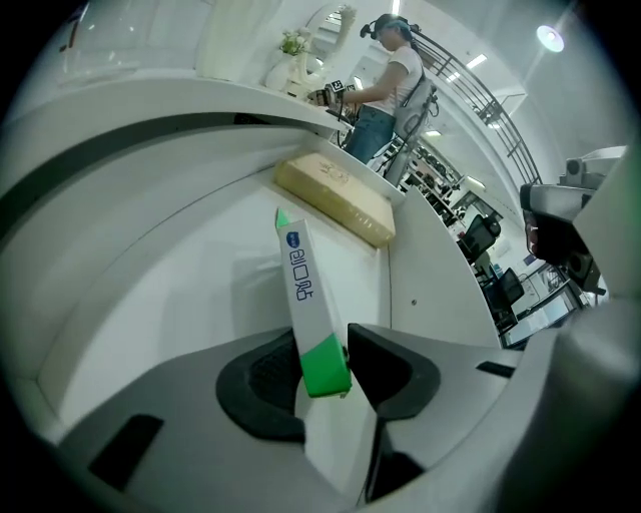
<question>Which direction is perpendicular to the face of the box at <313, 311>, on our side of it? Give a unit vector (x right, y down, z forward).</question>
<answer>[-0.08, -0.40, -0.91]</answer>
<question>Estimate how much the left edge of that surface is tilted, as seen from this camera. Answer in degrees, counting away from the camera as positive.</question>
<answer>7</answer>
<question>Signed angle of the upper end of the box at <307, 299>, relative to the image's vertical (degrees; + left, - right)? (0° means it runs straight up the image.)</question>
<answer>12</answer>
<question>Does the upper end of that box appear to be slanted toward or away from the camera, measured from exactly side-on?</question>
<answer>Away.</answer>
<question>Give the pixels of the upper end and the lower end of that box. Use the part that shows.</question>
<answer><289, 207> and <331, 399></answer>
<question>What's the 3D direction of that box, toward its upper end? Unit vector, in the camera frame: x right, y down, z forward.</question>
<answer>[-0.24, -0.88, 0.41]</answer>
